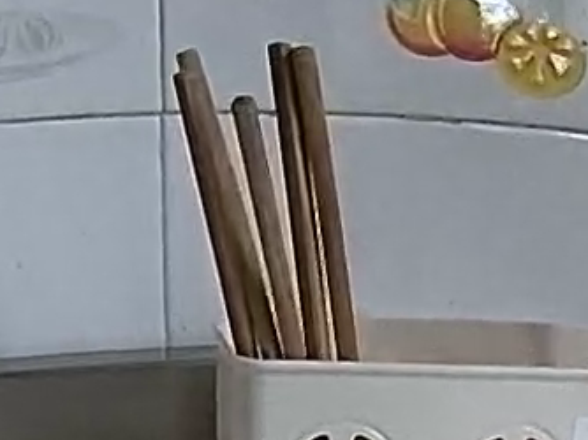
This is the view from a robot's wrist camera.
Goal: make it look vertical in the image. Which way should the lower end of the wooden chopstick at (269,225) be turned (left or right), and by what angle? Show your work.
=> Ends: lower (294,357); upper (242,95)
Result: Turn it 11° left.
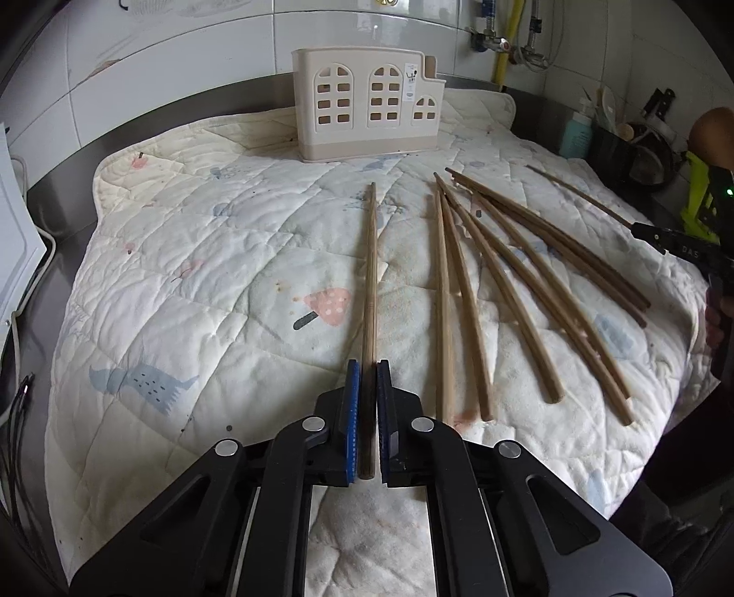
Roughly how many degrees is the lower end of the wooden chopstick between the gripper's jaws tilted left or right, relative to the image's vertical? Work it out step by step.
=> Ends: lower (366,479); upper (373,182)
Result: 1° left.
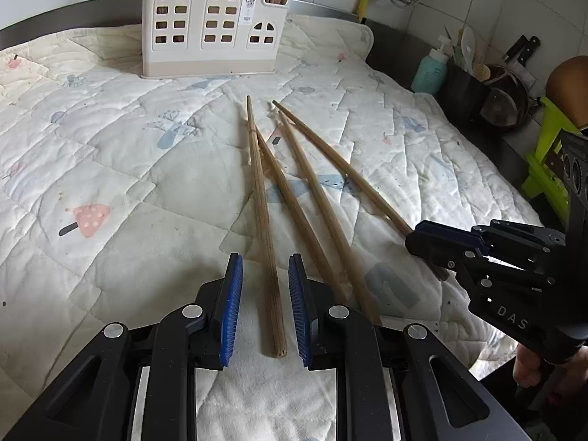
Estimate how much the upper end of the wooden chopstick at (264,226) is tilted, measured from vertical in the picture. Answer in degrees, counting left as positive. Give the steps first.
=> Ends: upper (247,95); lower (281,357)
Result: 7
